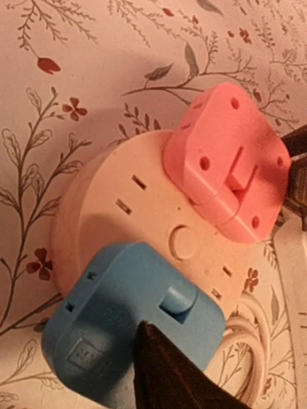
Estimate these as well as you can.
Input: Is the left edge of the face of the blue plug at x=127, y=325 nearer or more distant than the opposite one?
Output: nearer
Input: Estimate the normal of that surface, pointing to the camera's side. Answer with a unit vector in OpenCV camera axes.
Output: x=0.56, y=-0.12, z=-0.82
